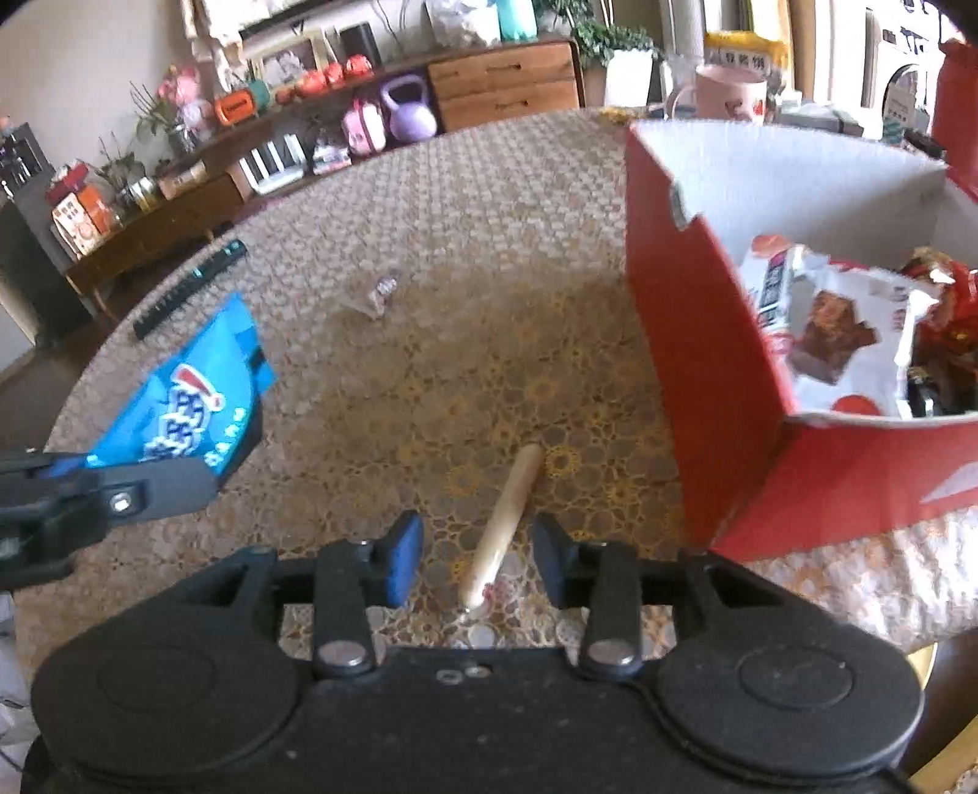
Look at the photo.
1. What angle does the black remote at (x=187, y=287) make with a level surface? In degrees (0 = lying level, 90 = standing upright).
1°.
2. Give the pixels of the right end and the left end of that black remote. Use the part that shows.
(x=243, y=243) and (x=134, y=335)
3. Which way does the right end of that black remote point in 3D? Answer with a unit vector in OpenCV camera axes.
(0.70, -0.64, 0.33)
